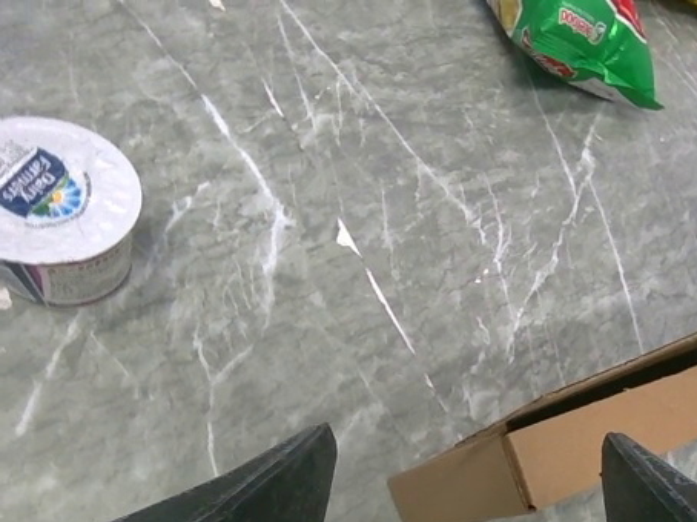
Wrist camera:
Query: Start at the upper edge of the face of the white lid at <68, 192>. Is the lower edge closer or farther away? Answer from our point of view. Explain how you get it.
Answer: Normal (right, down, forward): [0.17, -0.46, -0.87]
Result: closer
